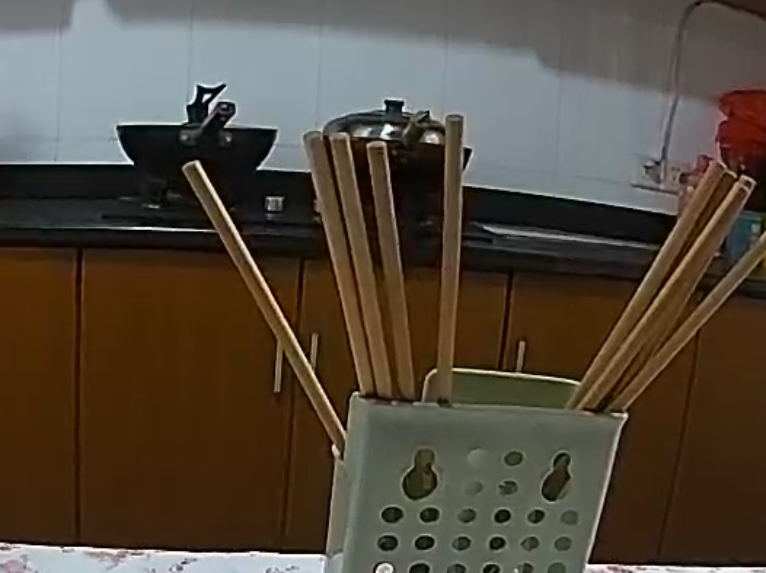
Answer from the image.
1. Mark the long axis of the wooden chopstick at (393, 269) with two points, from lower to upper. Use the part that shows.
(407, 399) and (375, 140)
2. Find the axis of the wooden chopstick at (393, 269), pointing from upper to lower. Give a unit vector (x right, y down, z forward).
x=0.11, y=0.85, z=0.51
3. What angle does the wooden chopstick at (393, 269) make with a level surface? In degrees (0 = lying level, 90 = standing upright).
63 degrees
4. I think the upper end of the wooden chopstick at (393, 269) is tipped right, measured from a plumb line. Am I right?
no
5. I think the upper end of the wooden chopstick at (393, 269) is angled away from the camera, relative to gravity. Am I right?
no
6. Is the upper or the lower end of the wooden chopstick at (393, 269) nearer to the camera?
the upper end
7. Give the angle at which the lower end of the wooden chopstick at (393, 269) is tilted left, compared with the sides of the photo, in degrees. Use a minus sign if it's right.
-7
